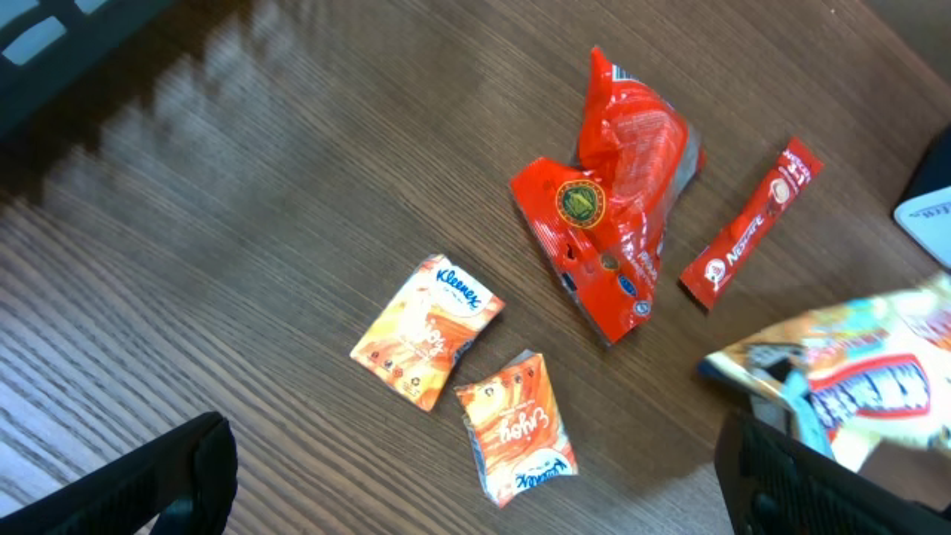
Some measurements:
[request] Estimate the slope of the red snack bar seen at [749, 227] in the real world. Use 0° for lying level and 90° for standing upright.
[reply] 1 degree
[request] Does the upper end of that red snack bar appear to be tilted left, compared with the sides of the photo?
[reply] No
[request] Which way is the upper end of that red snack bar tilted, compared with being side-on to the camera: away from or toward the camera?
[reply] Away
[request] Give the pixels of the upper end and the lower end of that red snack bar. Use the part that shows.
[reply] [814, 147] and [692, 297]
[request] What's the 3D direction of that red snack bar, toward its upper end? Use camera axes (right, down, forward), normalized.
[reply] (0.69, -0.67, 0.26)
